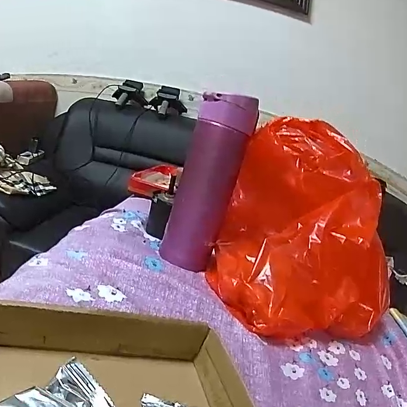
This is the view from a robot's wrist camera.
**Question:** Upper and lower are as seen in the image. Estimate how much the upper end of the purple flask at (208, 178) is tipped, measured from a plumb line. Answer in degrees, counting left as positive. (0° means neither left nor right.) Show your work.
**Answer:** Ends: upper (232, 89); lower (180, 266)
Axis, lower to upper (right, down, forward): [0.32, -0.94, -0.11]
Up: [0.30, -0.91, -0.28]
Result: 0

